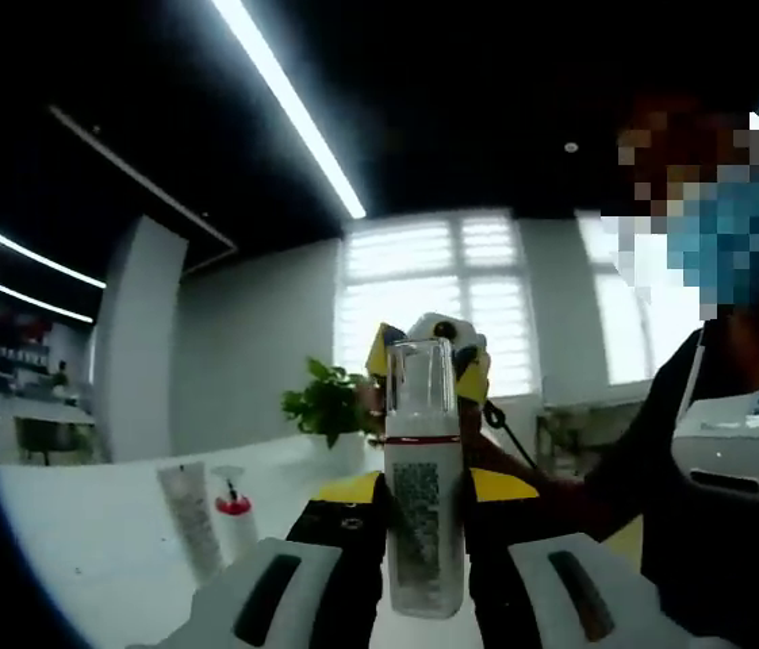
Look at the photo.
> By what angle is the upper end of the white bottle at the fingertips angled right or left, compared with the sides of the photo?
1 deg left.
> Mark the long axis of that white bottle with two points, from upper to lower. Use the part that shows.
(x=421, y=339) and (x=427, y=618)
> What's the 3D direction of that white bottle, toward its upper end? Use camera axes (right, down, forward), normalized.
[0.03, -0.93, 0.38]
